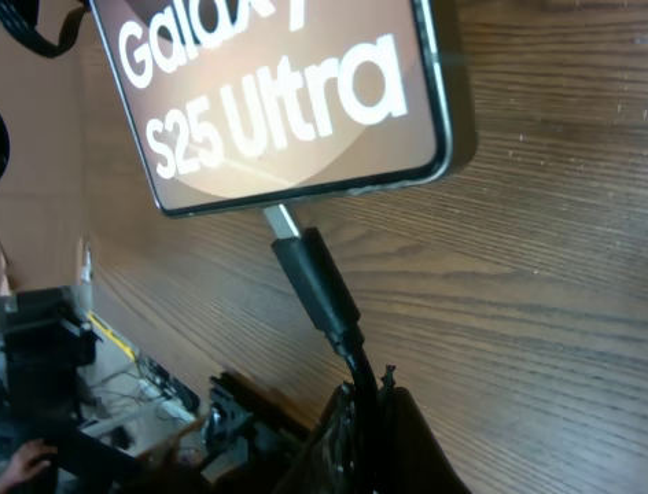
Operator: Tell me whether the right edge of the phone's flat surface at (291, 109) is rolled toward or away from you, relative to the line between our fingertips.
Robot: toward
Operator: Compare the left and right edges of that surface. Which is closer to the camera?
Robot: right
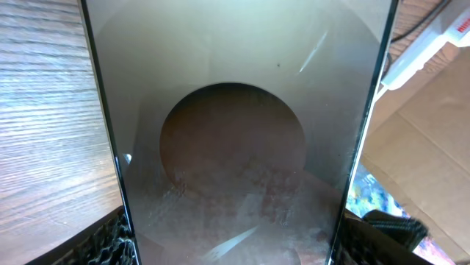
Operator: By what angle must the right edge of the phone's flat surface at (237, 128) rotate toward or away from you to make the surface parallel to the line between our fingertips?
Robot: turn it 2° away from me
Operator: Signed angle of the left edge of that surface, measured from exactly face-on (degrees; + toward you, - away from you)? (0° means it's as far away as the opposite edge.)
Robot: -2
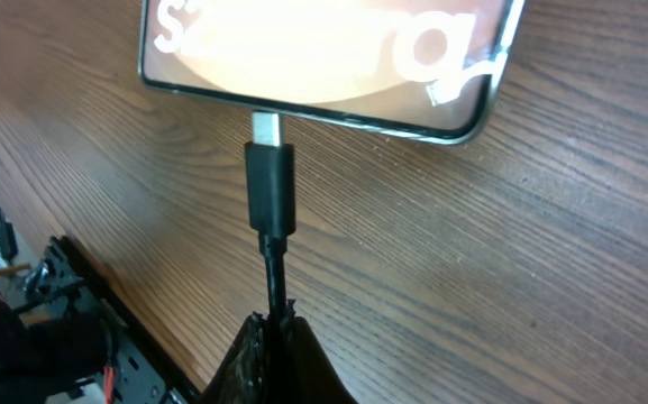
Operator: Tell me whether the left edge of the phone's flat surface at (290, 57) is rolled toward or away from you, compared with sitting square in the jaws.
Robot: away
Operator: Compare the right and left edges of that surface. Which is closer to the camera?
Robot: right
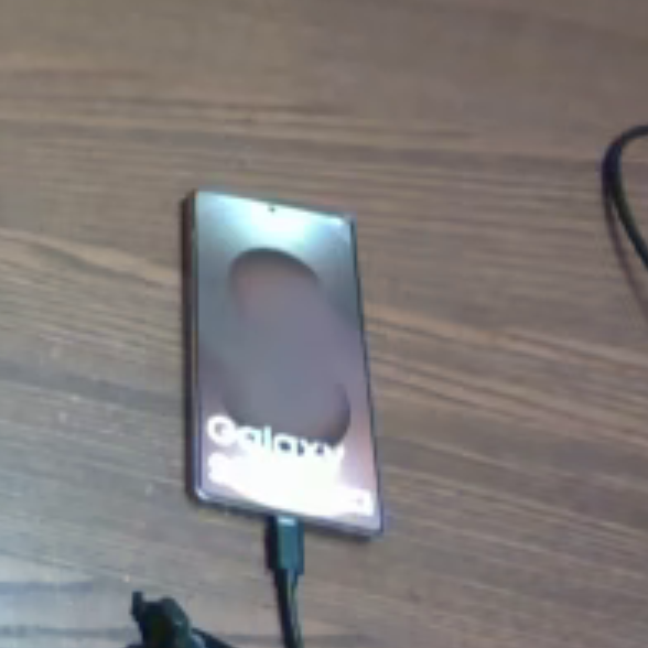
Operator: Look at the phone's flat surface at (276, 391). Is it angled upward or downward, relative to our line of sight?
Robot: up
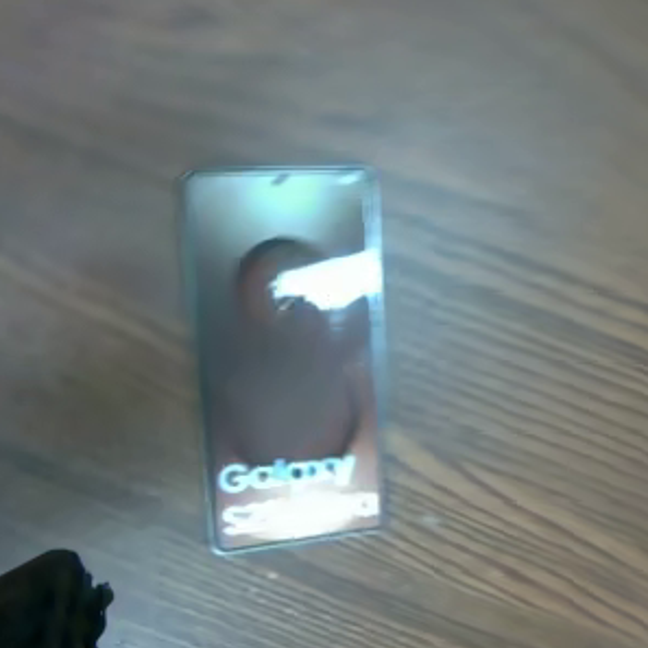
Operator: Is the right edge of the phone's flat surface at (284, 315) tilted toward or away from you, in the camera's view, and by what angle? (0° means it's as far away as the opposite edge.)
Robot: 4° away
